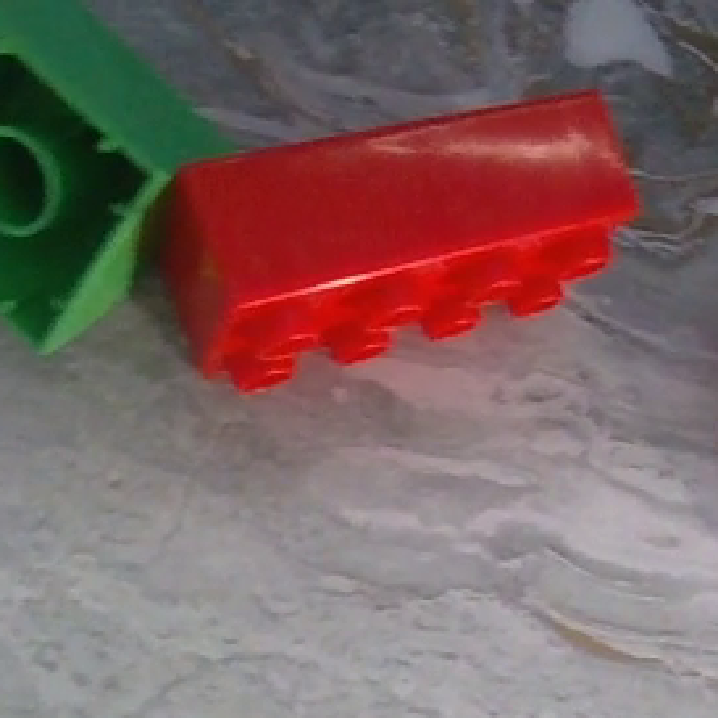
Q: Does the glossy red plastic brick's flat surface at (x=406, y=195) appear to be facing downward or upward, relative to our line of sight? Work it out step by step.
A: Normal (right, down, forward): [0.26, -0.31, -0.92]
Result: Upward.
